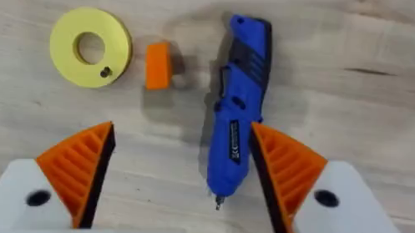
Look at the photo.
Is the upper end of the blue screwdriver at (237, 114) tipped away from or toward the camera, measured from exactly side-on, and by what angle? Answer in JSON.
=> {"direction": "toward", "degrees": 11}
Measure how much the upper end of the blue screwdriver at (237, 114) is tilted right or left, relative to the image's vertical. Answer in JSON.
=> {"direction": "right", "degrees": 12}
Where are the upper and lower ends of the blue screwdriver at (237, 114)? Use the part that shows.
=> (257, 17) and (217, 209)
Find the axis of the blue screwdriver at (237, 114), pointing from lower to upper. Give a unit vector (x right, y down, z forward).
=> x=0.18, y=-0.96, z=-0.19
